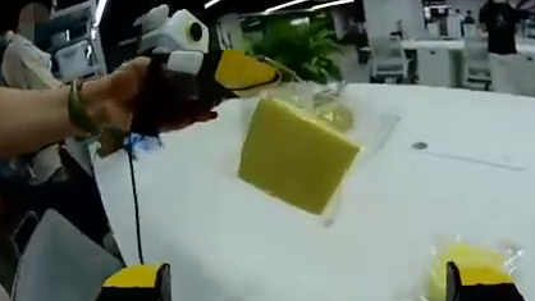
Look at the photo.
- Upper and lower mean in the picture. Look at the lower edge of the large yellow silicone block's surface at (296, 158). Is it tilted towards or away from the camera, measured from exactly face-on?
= away
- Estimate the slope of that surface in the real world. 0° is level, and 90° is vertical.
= 76 deg
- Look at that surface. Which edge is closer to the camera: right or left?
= right
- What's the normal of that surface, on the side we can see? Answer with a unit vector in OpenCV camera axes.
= (-0.35, 0.20, -0.91)
